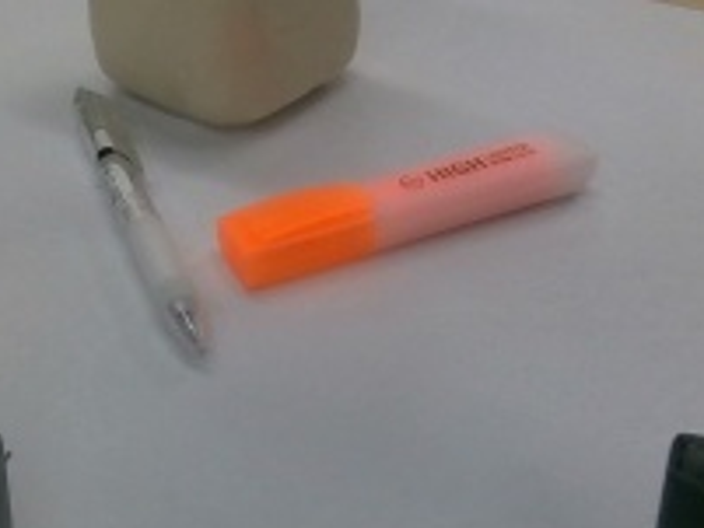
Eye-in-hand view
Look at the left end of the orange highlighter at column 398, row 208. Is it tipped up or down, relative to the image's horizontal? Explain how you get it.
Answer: Ends: left column 222, row 254; right column 593, row 156
Result: down
